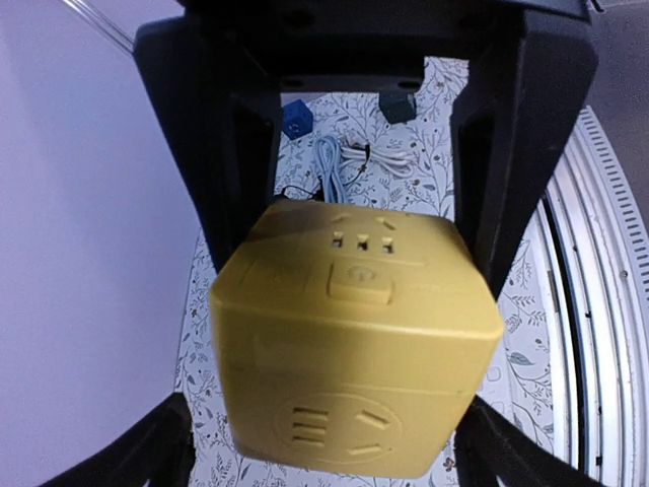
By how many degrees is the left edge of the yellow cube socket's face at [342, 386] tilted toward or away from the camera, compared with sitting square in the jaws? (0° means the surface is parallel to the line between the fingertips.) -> Away by 7 degrees
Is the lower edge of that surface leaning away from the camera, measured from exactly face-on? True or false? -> True
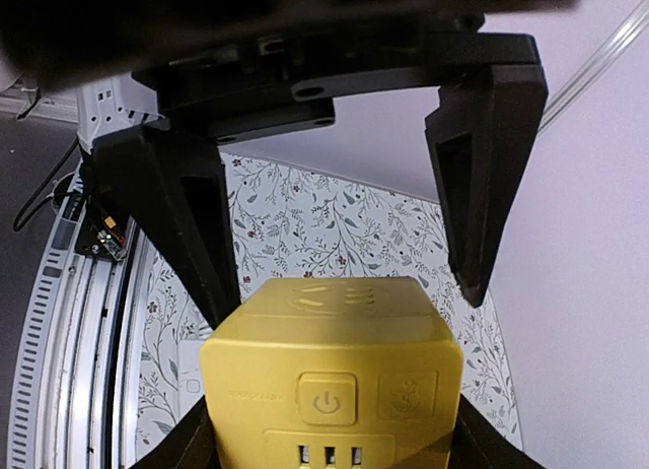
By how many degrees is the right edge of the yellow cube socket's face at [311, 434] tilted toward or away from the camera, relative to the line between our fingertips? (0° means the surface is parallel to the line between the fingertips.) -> Toward by 5 degrees
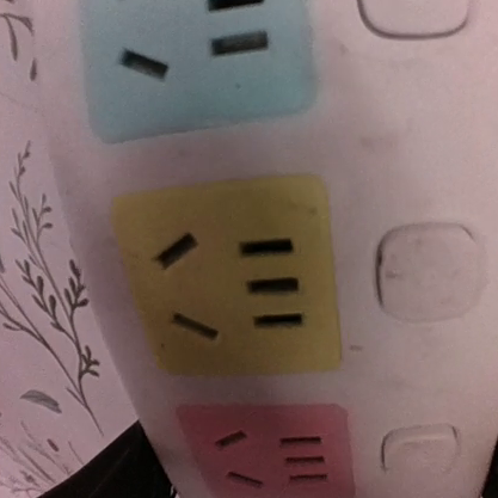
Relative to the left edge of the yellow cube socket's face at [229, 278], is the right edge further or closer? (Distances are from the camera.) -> Closer
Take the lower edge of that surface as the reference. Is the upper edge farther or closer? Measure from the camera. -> Closer
